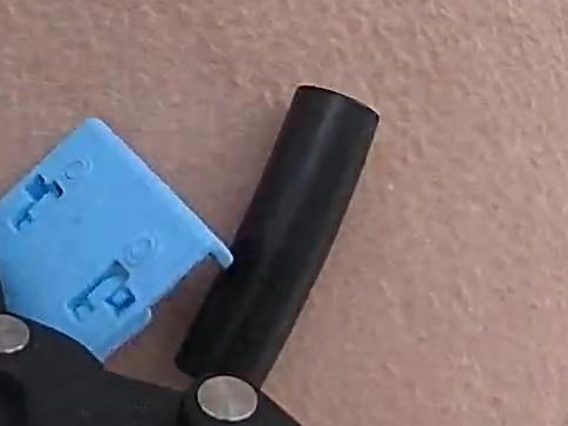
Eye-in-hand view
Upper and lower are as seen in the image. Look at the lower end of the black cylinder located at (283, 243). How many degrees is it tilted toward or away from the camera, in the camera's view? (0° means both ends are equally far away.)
away from the camera by 4 degrees
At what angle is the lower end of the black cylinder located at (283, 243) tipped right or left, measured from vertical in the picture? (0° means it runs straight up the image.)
left by 24 degrees
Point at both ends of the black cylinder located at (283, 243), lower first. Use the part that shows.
(212, 387) and (341, 94)
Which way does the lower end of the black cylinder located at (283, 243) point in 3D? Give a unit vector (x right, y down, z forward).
[-0.38, 0.92, 0.02]
